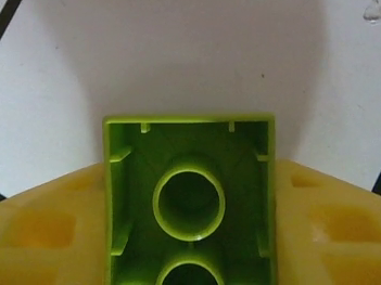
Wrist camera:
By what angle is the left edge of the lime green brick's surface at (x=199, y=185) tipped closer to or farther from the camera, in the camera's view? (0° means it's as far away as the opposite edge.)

farther from the camera by 2°

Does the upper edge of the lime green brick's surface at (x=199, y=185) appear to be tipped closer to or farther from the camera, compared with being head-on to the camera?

closer to the camera

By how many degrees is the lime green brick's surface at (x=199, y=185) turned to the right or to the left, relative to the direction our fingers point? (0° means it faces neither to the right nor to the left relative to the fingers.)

to the left by 4°

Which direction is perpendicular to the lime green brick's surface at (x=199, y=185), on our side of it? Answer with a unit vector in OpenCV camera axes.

(-0.06, 0.16, -0.99)

